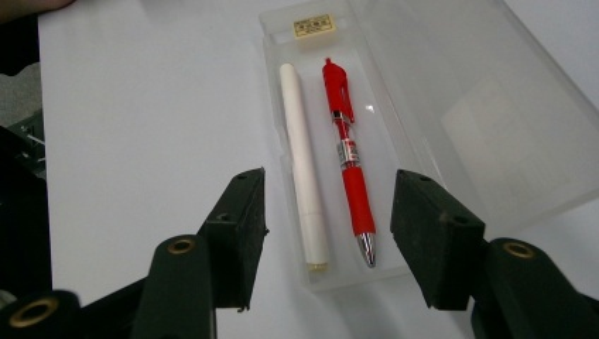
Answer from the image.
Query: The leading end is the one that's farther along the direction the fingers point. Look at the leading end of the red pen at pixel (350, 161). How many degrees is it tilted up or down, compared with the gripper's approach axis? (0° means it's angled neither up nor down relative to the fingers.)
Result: up by 43°
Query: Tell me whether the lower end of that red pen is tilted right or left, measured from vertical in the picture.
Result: right
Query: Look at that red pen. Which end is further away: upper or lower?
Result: upper
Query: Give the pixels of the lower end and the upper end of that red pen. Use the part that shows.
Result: (369, 266) and (331, 57)
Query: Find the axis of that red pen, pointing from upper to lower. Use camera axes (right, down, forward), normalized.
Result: [0.08, 0.87, -0.49]
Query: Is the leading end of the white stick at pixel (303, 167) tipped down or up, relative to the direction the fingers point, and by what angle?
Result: up by 43°
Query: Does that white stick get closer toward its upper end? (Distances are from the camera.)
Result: no
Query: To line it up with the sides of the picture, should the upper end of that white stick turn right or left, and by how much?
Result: turn it right by 9°
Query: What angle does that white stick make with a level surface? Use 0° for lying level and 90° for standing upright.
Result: 0°
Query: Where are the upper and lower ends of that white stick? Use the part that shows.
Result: (286, 63) and (320, 269)
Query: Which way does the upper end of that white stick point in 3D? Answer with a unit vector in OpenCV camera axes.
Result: [-0.13, -0.86, 0.50]
